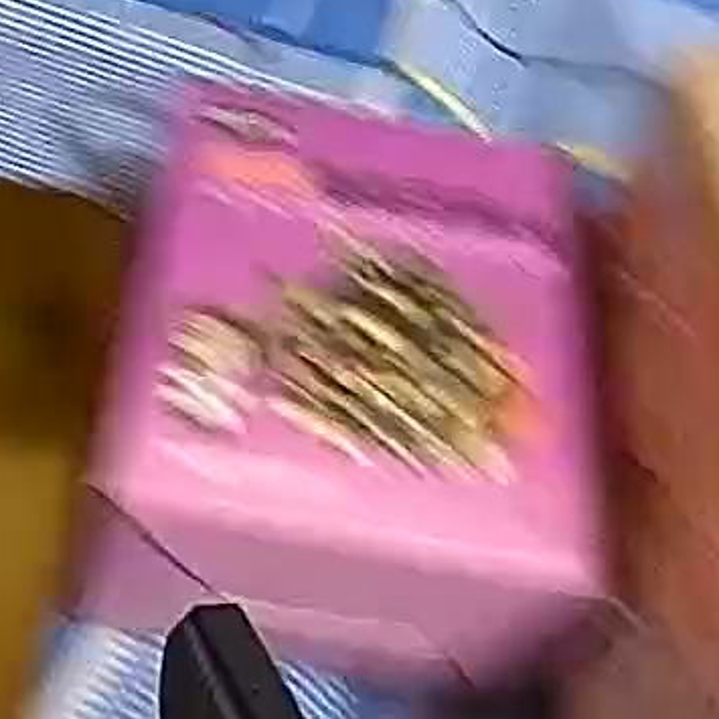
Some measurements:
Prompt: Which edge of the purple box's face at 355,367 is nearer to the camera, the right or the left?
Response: left

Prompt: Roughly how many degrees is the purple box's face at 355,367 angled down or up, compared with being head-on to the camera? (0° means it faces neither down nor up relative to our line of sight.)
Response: up by 37 degrees

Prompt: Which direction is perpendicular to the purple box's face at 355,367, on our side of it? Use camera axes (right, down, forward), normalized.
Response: (0.24, -0.59, -0.77)

